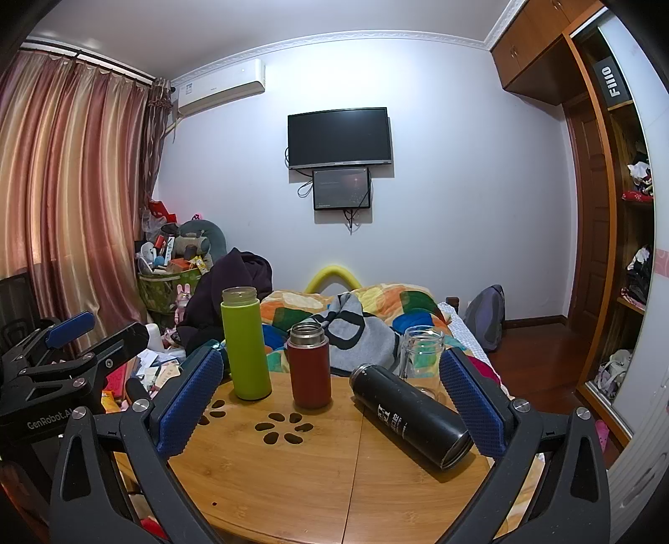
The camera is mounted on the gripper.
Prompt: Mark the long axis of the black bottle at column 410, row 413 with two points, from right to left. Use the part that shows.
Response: column 466, row 455 and column 356, row 369

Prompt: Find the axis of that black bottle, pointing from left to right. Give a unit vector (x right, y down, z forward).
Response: x=0.44, y=0.13, z=-0.89

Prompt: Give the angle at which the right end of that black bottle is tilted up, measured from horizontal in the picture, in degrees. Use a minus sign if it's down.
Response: -38

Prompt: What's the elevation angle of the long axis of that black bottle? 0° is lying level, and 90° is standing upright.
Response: 1 degree

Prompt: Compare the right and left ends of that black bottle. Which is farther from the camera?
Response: left

